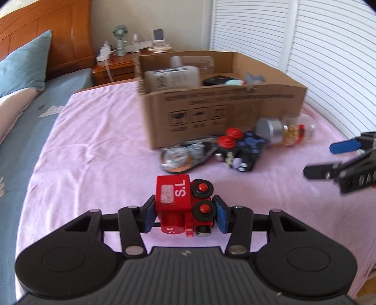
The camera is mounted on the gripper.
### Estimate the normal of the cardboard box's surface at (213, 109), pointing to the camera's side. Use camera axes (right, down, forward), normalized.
x=0.30, y=0.65, z=-0.70

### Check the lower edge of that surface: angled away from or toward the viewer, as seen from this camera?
Away

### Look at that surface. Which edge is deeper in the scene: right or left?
The right edge

